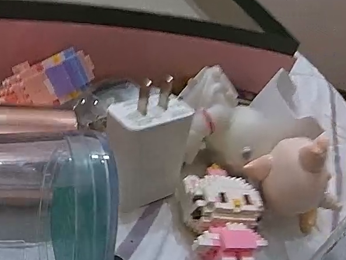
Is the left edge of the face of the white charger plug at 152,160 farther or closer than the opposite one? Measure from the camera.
closer
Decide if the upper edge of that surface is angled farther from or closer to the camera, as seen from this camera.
closer to the camera
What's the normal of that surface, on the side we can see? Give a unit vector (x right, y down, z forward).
[0.61, 0.44, -0.65]
